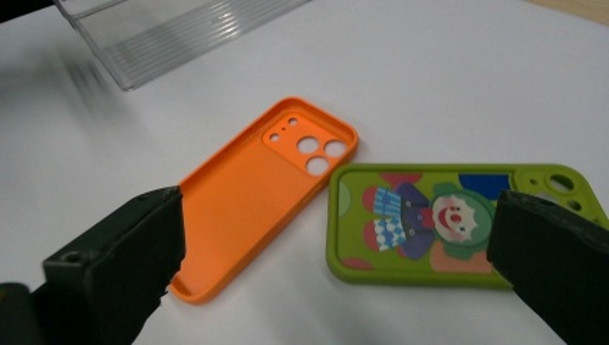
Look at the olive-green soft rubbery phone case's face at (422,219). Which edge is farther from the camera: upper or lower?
Upper.

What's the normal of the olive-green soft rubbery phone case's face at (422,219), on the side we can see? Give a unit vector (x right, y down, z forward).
(-0.12, -0.57, -0.82)

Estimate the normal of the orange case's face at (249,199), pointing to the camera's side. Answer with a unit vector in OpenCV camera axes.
(-0.12, -0.56, -0.82)

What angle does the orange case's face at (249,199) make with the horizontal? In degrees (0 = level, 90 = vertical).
1°.

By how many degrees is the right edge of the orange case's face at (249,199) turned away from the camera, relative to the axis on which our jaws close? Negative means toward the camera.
-7

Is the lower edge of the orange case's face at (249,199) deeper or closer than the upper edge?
Closer.

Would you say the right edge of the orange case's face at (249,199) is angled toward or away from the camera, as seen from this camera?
Toward.

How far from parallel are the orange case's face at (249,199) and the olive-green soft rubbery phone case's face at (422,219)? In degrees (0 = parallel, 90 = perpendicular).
0°.

